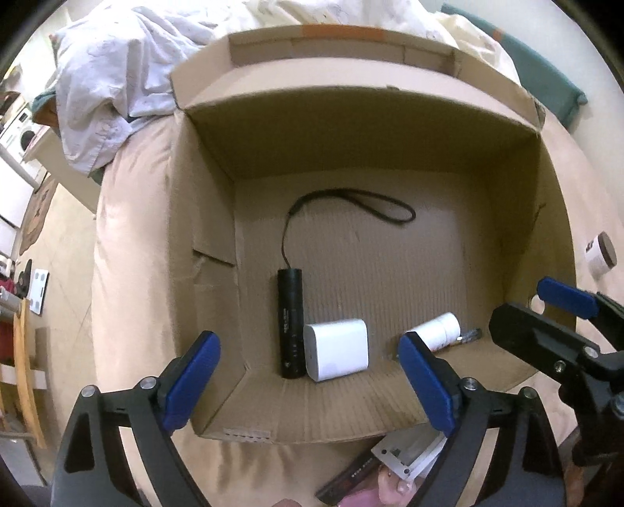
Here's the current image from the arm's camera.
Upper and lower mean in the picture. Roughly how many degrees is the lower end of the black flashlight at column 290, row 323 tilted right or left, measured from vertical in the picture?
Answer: 3 degrees right
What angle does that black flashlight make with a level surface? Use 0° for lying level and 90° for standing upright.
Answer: 11 degrees
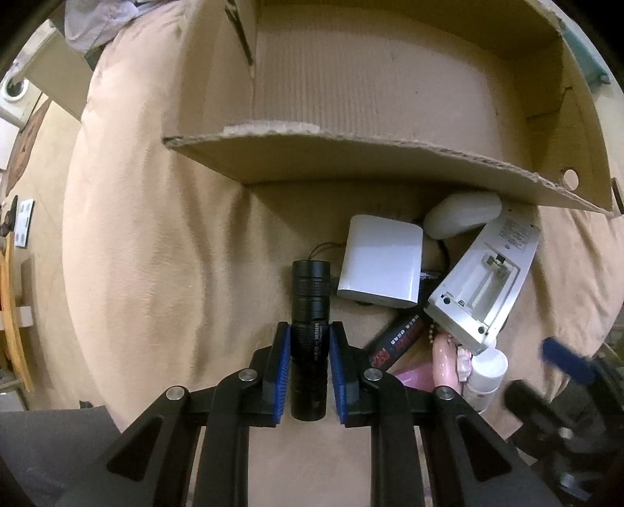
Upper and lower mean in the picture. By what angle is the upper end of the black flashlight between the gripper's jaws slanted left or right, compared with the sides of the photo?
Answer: 1 degree right
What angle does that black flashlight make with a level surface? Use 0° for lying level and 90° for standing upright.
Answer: 0 degrees
